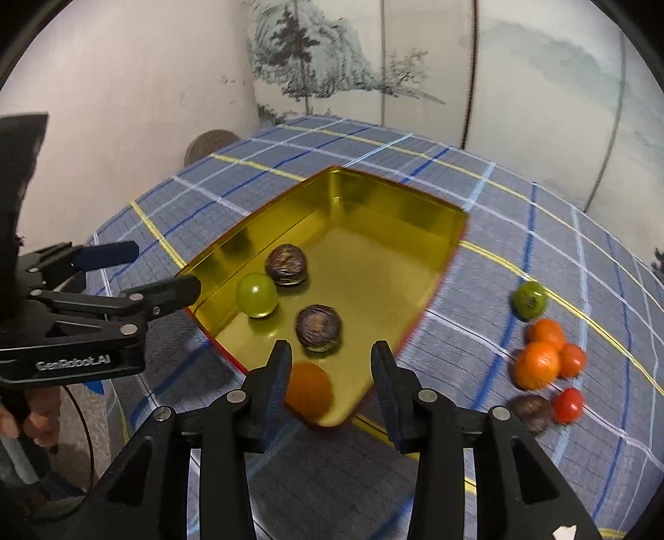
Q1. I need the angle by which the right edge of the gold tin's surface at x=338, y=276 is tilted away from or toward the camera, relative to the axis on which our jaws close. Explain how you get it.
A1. Normal (right, down, forward): x=-0.05, y=-0.66, z=-0.75
Line between the fingertips: x=1.00, y=0.00, z=0.01
Result: Toward the camera by 3°

